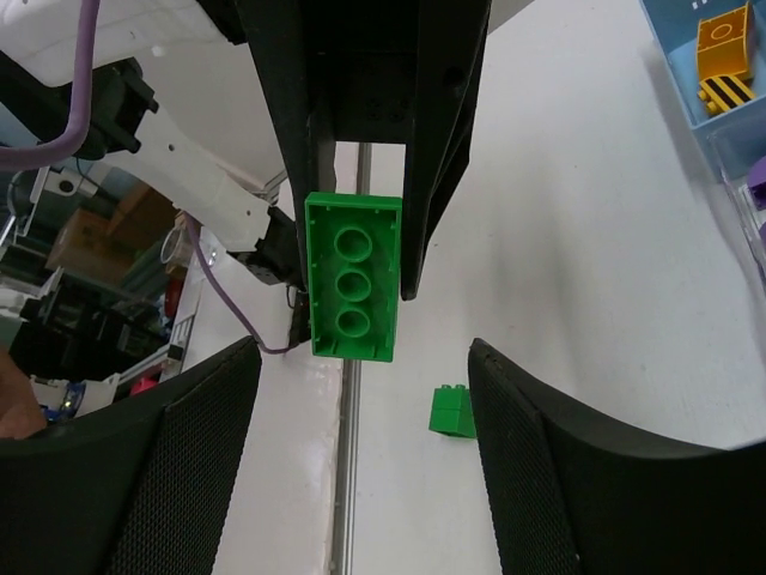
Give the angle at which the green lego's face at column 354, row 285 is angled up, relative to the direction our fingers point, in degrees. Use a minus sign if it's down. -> 23
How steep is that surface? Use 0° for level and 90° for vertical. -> 64°.
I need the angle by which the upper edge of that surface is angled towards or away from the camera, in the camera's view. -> Towards the camera by 27°.
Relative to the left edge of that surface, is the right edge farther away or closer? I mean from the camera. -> Closer.
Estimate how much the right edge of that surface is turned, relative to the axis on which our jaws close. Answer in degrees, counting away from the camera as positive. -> -6
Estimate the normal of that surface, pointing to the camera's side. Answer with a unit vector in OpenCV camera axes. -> x=-0.11, y=0.45, z=-0.88
